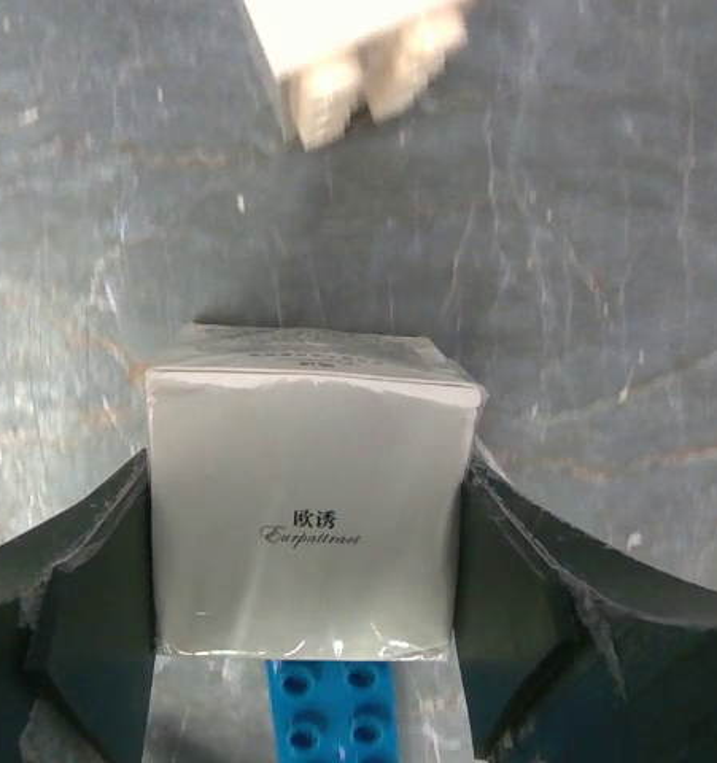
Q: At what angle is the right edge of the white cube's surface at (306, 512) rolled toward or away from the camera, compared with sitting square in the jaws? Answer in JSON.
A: {"direction": "away", "degrees": 3}
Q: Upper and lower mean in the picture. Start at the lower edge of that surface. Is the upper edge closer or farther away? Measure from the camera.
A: Closer
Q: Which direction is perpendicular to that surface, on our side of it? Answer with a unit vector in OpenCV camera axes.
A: (0.12, 0.24, -0.96)
